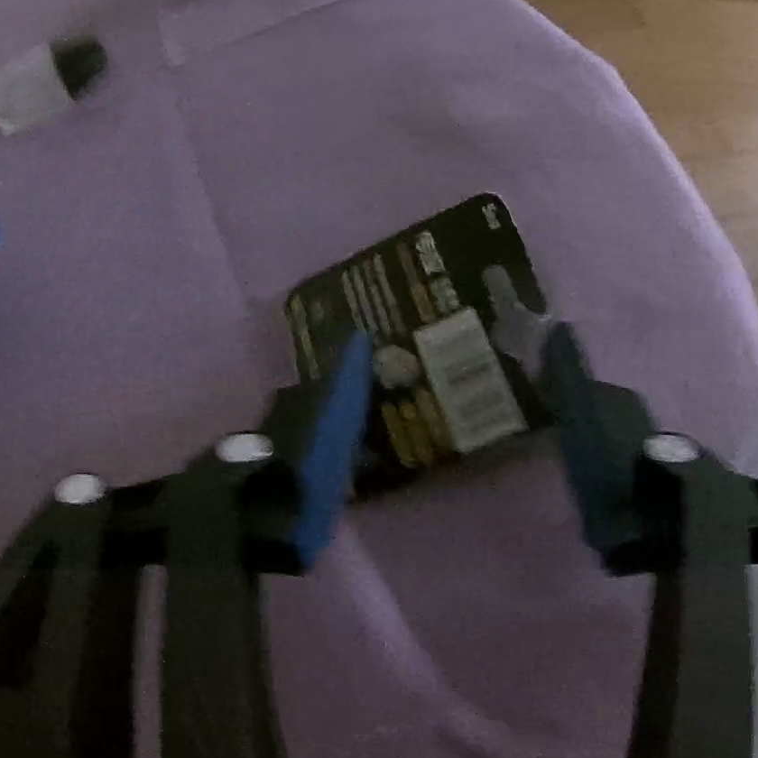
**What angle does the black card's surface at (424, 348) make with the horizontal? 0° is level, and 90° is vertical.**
16 deg.

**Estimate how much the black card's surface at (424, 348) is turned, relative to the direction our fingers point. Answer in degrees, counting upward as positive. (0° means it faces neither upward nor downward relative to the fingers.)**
41

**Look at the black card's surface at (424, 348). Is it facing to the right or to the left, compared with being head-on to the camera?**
To the left.

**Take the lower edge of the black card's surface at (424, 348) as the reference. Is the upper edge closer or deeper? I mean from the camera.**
Deeper.

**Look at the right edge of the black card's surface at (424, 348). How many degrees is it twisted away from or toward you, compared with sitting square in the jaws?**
14 deg toward me.

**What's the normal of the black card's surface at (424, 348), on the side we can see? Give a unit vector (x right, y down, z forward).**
[-0.35, -0.16, -0.92]

